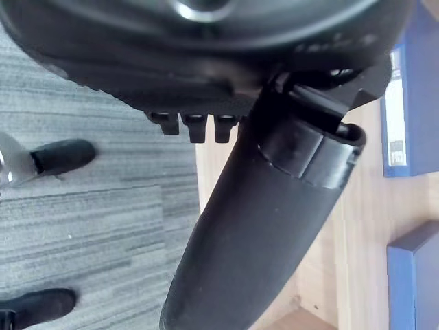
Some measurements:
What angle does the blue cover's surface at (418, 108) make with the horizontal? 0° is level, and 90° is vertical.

2 degrees

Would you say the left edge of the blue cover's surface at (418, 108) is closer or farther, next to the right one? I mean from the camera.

Closer

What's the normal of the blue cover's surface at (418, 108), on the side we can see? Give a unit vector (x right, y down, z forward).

[0.45, -0.05, -0.89]

